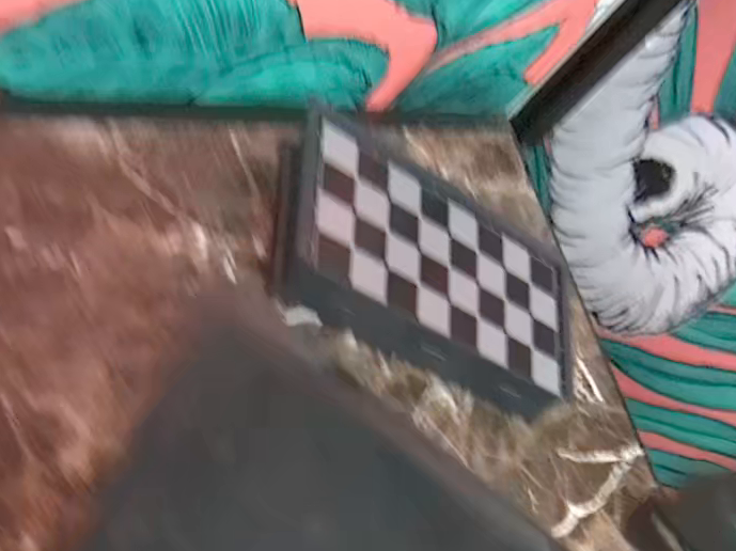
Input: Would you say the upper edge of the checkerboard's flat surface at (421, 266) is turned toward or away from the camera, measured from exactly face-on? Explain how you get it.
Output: Normal (right, down, forward): (0.59, -0.53, -0.61)
Result: away
